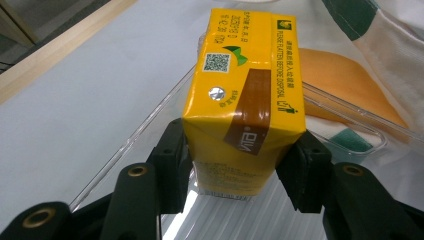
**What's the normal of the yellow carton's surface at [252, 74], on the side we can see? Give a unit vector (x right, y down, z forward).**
[0.01, -0.48, -0.88]

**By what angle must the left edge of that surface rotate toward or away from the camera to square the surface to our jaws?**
Turn it away from the camera by 1°

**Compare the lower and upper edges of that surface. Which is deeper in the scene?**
Upper

